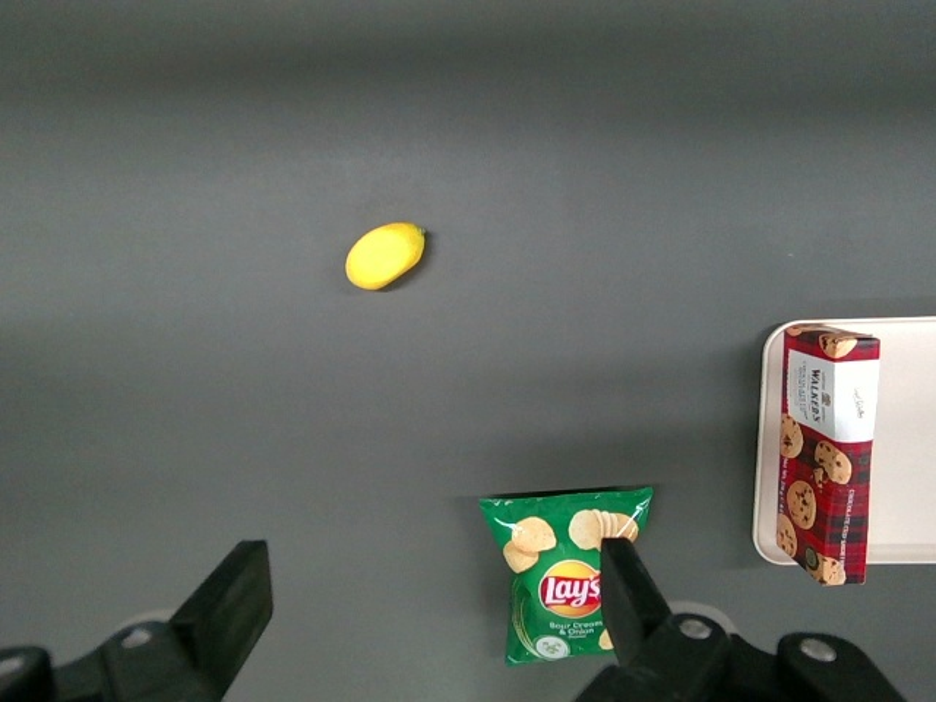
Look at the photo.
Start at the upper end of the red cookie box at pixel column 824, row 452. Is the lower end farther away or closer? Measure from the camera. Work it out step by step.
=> Ends: lower column 818, row 583; upper column 831, row 326
Axis, upper to lower (right, down, forward): (0.03, 0.99, 0.12)
Result: Farther away.
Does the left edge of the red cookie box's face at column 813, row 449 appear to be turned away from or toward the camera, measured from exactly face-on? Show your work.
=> Normal (right, down, forward): (-1.00, 0.04, 0.03)
Result: Away from the camera.
